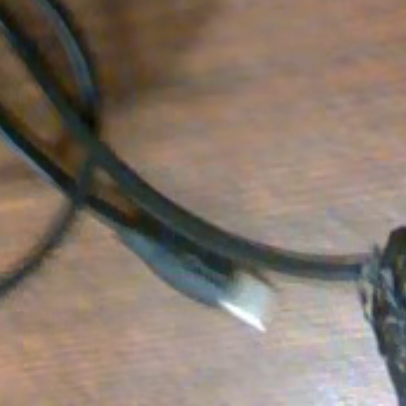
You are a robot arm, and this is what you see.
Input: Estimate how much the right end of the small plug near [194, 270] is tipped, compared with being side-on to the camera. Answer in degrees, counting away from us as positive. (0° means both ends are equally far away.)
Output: 16
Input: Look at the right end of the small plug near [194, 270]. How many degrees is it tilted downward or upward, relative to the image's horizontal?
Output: 28 degrees down
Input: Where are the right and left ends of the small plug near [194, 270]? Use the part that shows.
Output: [271, 311] and [121, 231]
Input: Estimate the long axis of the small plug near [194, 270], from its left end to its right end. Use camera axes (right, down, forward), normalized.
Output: [0.86, 0.43, 0.26]
